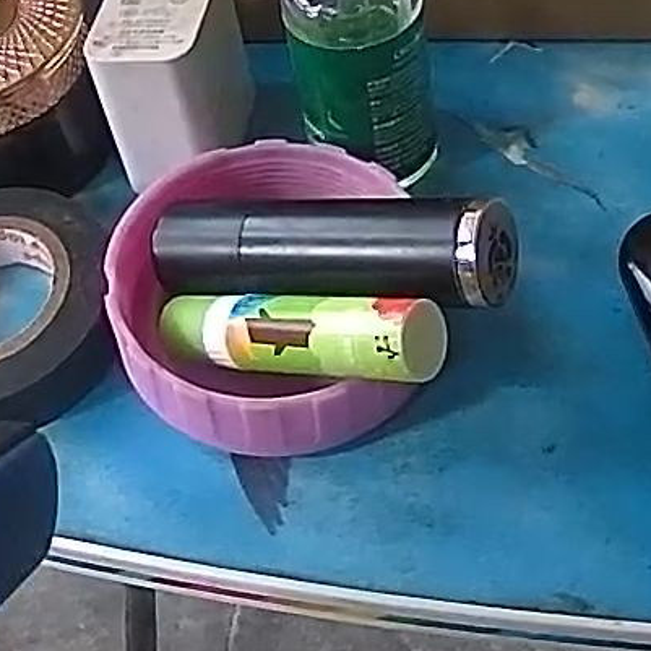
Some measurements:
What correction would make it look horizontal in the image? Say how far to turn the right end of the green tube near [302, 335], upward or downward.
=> turn it up by 3 degrees
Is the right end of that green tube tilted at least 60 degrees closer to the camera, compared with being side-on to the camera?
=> no
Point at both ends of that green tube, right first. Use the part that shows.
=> [446, 342] and [159, 326]
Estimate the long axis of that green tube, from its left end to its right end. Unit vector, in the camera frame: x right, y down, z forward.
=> [0.81, 0.04, -0.59]
